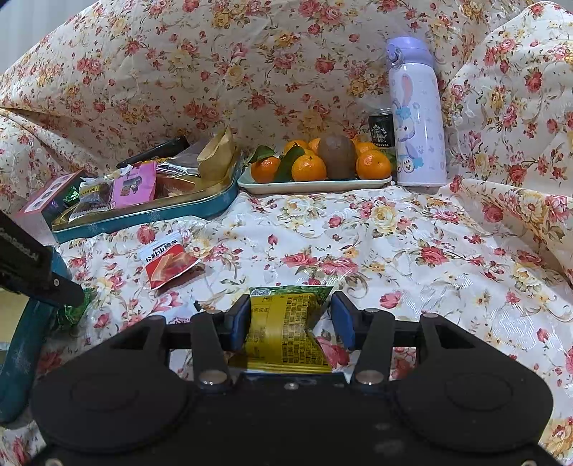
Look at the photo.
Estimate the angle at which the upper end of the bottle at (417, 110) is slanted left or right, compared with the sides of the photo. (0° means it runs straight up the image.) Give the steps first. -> Ends: upper (406, 36); lower (421, 186)
Result: left by 6 degrees
